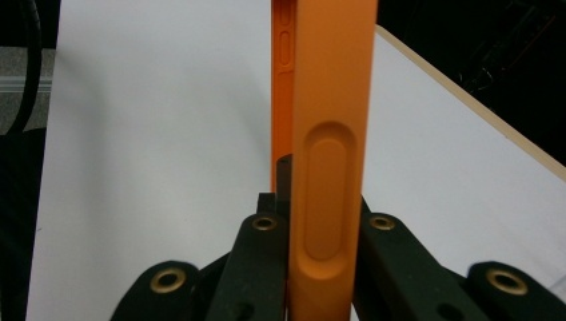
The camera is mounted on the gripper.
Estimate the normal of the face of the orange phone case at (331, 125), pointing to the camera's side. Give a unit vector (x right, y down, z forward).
(-0.02, 0.31, -0.95)
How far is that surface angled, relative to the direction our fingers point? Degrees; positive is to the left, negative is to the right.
2
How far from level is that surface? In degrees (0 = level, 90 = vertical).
63°
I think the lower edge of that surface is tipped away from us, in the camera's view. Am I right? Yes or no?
yes
